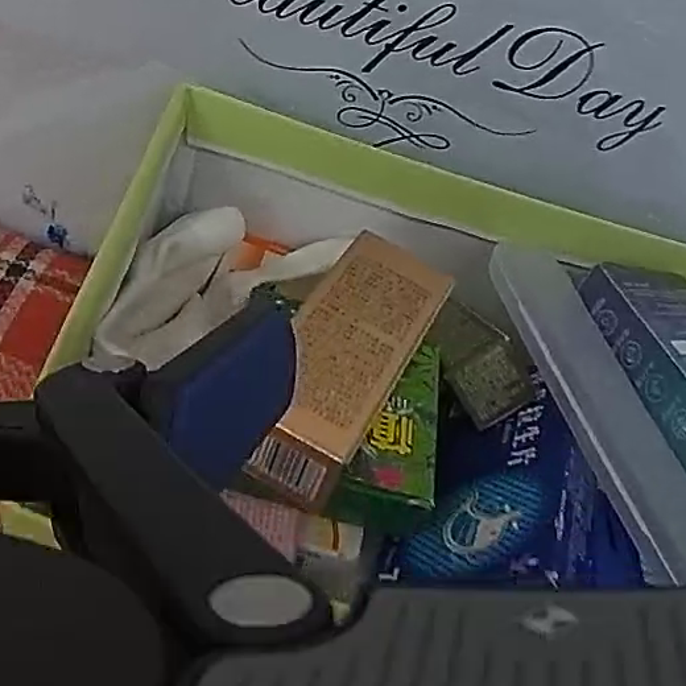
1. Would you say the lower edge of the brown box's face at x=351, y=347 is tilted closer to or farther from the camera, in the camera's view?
Closer to the camera.
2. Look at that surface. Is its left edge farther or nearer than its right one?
Nearer.
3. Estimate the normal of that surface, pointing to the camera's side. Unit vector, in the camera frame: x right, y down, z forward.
[0.28, -0.64, -0.72]
